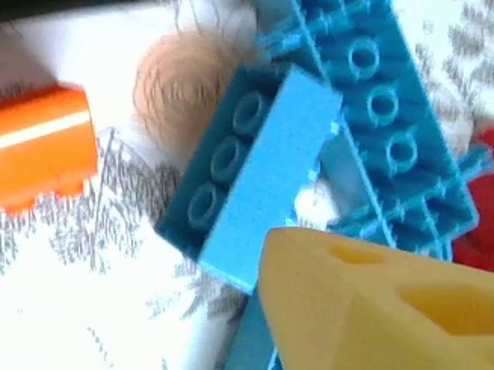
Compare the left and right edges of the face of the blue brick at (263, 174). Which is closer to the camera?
left
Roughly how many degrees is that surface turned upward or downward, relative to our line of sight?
11 degrees down
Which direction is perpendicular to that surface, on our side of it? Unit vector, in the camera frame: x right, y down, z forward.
(0.48, 0.18, -0.86)
